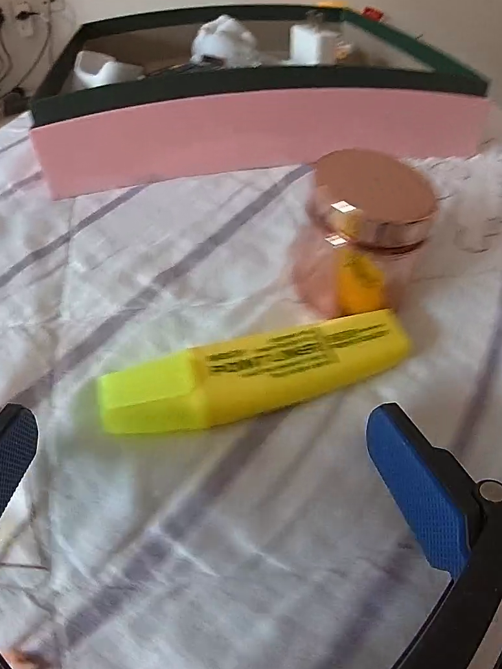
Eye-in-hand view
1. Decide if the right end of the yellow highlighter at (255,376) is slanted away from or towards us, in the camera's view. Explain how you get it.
Ends: right (407,332); left (99,410)
Axis, left to right (right, down, forward): (0.95, -0.22, 0.23)
Result: Away.
